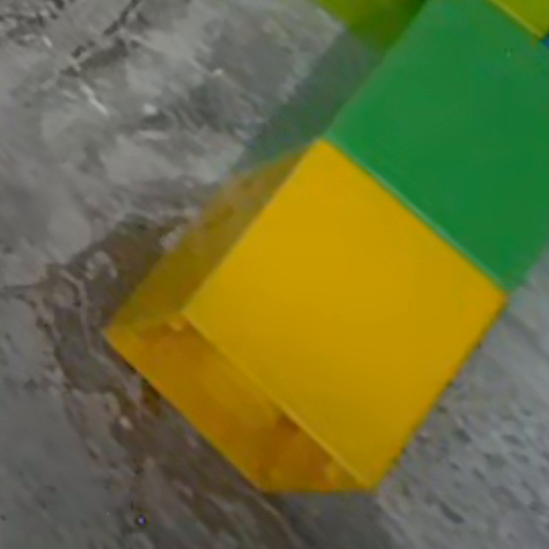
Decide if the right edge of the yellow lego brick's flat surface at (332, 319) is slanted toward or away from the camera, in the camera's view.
Away.

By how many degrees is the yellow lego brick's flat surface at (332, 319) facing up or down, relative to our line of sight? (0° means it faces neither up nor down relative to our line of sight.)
11° up.

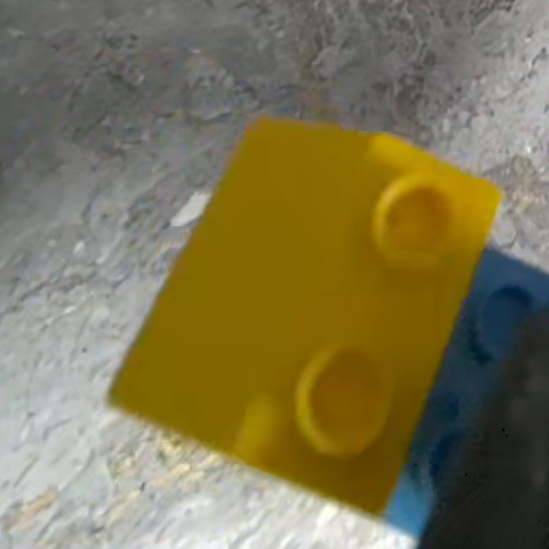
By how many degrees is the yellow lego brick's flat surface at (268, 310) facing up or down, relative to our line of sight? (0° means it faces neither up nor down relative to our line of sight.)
0°.

